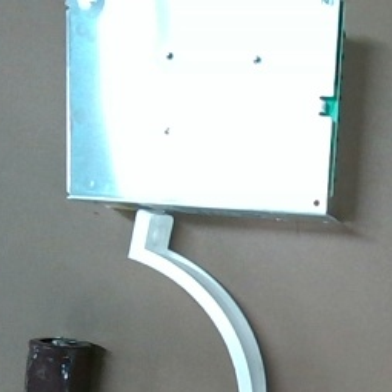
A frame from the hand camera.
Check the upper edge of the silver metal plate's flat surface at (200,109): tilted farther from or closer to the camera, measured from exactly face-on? Farther
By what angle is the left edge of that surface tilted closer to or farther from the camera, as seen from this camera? 24 deg farther
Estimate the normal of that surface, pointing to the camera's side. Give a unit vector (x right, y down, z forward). (-0.41, -0.12, -0.90)
